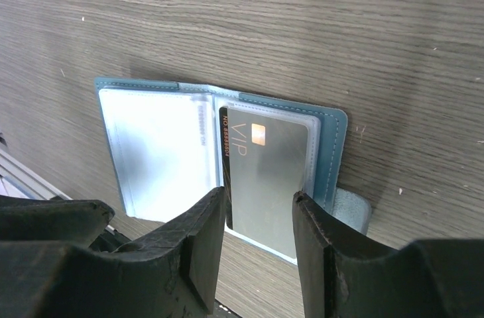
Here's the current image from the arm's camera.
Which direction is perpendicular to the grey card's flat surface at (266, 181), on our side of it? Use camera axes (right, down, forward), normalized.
x=-0.53, y=0.40, z=-0.74
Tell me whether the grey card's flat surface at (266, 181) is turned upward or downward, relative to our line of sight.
down
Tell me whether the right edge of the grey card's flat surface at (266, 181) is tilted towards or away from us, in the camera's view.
towards
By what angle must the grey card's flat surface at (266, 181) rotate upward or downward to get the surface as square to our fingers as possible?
turn it down by 22 degrees
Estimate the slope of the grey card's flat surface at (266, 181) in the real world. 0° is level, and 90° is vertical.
4 degrees
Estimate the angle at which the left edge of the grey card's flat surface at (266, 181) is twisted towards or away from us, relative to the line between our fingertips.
away by 29 degrees
